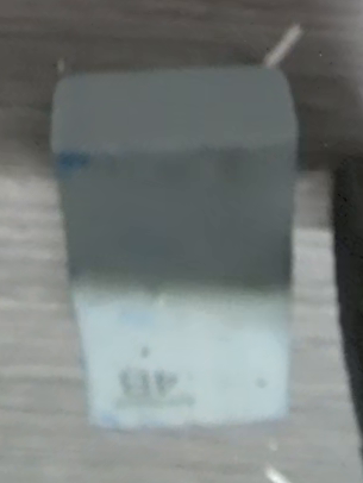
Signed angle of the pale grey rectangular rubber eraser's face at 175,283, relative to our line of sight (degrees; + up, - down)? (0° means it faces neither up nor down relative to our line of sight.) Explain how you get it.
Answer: Normal (right, down, forward): [0.09, 0.79, -0.61]
Result: -55
